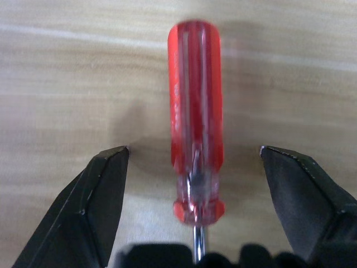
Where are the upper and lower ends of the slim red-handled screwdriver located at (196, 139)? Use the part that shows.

(195, 19) and (197, 262)

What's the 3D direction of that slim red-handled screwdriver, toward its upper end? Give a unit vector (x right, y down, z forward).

(-0.01, -1.00, -0.06)

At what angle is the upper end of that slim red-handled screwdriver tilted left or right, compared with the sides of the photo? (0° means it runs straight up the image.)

0 deg.

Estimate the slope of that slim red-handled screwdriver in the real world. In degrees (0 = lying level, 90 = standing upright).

4 deg.

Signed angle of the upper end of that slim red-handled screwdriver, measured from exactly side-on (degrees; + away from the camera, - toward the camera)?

-6

